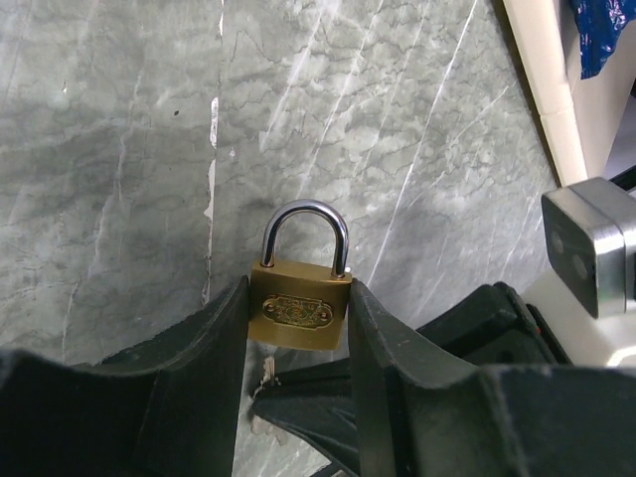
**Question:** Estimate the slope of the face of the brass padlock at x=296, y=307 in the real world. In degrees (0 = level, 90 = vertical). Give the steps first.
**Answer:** Normal (right, down, forward): (-0.03, 0.40, -0.92)
Up: (0.69, 0.22, -0.69)
Result: 45 degrees

